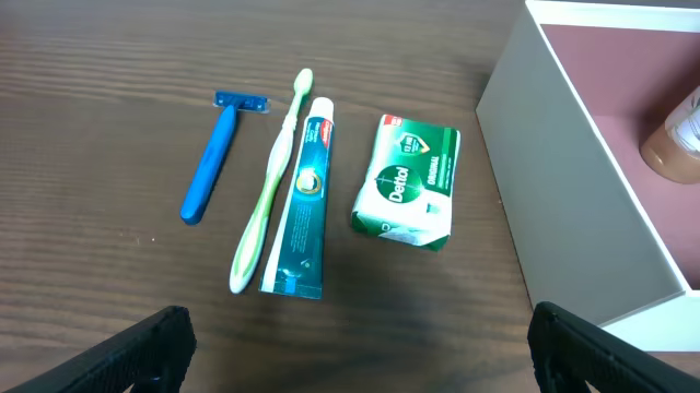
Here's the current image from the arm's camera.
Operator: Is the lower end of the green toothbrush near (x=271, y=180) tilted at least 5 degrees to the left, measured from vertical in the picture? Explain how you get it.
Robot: Ends: lower (x=235, y=293); upper (x=307, y=68)
Result: Yes
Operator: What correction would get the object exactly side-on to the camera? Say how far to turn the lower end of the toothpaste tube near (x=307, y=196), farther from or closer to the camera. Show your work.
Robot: Ends: lower (x=290, y=295); upper (x=325, y=98)
Axis, upper to lower (right, down, forward): [-0.10, 0.87, -0.48]
Result: Turn it 30 degrees farther from the camera
